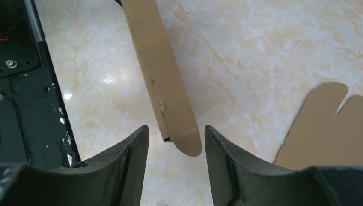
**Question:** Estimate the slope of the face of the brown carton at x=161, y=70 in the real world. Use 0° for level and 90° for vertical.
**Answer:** 7 deg

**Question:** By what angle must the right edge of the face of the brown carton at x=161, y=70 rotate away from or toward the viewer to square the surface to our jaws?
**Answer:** turn it 7 deg toward the viewer

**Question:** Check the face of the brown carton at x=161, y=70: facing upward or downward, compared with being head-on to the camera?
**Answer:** up

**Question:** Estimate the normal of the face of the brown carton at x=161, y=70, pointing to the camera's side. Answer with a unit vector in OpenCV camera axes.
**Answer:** x=0.14, y=-0.13, z=-0.98

